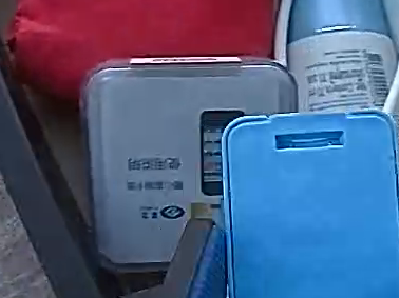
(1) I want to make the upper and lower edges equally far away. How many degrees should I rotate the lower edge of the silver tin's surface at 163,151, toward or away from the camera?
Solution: turn it 12° toward the camera
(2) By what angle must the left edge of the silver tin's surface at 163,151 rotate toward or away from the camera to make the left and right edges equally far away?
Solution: 0°
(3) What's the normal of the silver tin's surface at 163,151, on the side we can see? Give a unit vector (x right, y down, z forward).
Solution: x=0.06, y=0.20, z=-0.98
